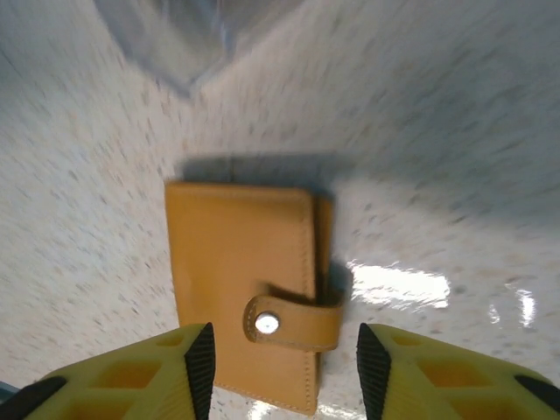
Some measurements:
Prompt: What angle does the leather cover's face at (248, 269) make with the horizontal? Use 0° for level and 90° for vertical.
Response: 4°

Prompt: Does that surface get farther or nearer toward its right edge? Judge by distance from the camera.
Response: Nearer

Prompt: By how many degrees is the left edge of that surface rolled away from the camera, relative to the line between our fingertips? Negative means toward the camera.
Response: 24

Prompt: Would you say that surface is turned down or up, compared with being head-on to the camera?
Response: Down

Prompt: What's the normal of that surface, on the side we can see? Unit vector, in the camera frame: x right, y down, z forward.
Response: (-0.42, 0.24, -0.87)

